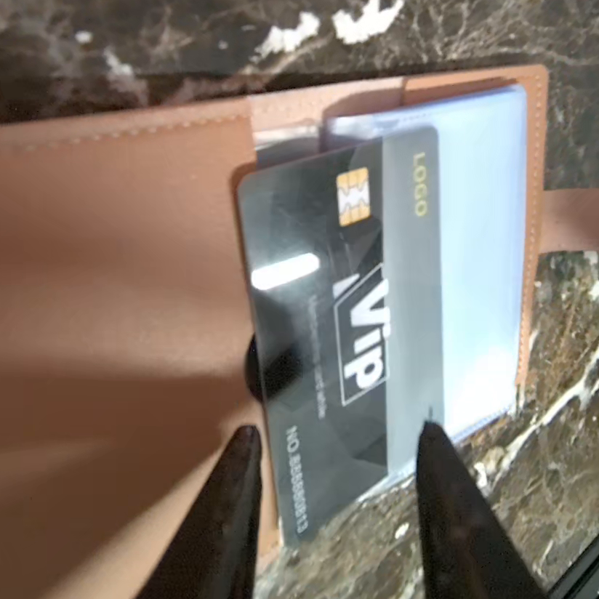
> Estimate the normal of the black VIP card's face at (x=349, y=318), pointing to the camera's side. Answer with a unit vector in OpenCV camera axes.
(0.51, 0.36, -0.78)
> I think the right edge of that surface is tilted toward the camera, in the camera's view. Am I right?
no
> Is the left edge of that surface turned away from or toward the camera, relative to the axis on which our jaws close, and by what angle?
toward by 34 deg
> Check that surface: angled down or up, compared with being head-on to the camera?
down
